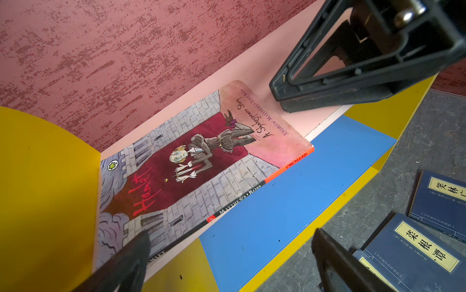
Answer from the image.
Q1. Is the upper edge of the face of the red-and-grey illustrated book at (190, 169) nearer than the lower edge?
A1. no

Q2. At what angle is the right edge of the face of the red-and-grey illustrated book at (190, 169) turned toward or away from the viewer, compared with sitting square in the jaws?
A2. toward by 19°

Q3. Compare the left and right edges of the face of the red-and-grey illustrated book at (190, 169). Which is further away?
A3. left

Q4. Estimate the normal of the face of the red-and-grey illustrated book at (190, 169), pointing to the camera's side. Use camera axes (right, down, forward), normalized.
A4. (-0.31, -0.62, -0.72)

